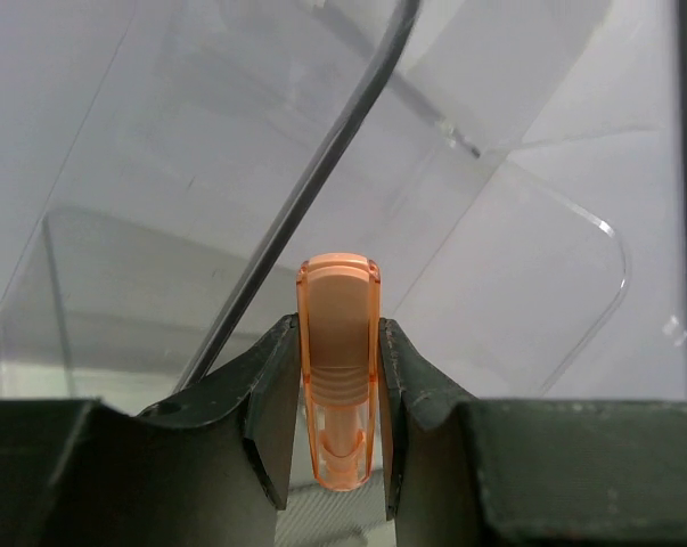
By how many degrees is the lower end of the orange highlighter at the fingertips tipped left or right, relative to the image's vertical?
1 degree right.
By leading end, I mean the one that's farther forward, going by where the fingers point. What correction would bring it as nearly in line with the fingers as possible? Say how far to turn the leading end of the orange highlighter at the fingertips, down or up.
Turn it 57 degrees down.
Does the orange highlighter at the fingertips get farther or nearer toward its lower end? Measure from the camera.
Farther.
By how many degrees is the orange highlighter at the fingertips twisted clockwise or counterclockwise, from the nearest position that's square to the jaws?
0 degrees.
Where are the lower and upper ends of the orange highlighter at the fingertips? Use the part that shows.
(341, 490) and (339, 253)
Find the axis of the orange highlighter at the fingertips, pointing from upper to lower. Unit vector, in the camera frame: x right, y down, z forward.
[0.01, 0.95, 0.30]
